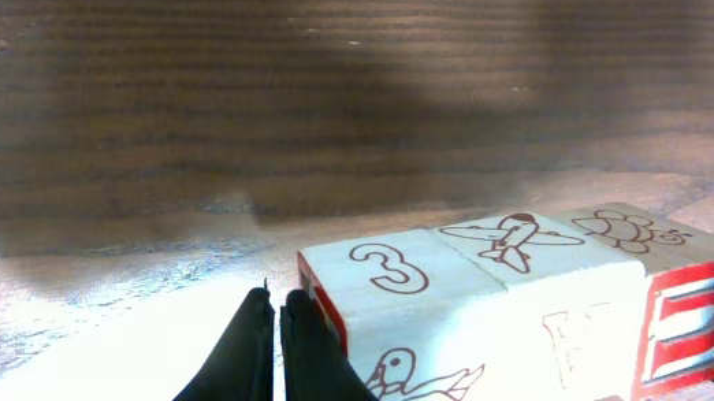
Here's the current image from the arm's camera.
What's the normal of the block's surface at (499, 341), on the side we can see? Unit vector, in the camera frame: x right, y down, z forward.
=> x=0.40, y=0.29, z=-0.87
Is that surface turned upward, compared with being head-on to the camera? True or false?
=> false
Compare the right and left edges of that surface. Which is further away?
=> the right edge
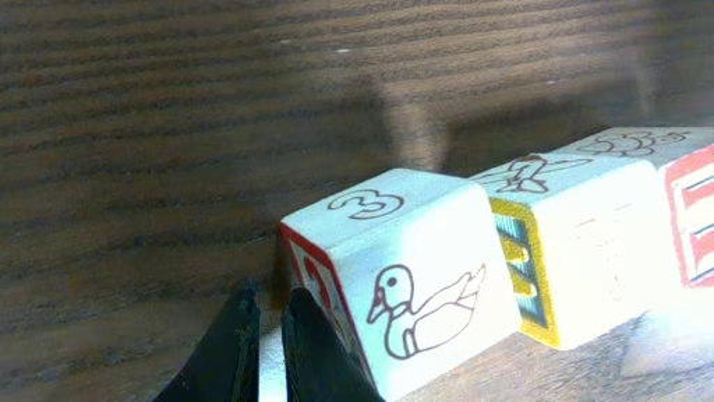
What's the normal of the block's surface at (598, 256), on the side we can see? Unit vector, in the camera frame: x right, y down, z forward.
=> x=0.37, y=0.15, z=-0.92
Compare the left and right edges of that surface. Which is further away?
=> the right edge
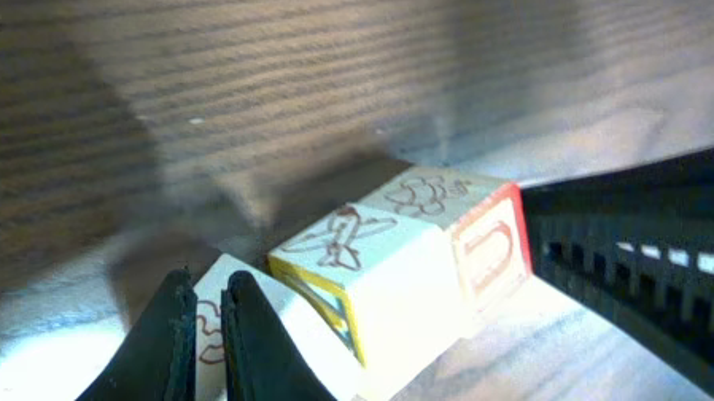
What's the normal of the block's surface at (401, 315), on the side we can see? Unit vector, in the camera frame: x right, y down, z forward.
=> x=0.68, y=0.20, z=-0.71
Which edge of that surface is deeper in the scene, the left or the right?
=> the right edge
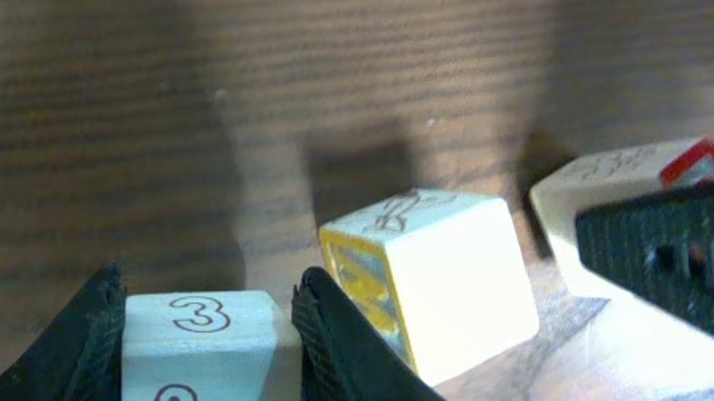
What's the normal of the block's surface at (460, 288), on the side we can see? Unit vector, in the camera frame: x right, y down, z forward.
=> x=0.48, y=0.07, z=-0.88
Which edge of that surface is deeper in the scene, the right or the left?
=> the right edge
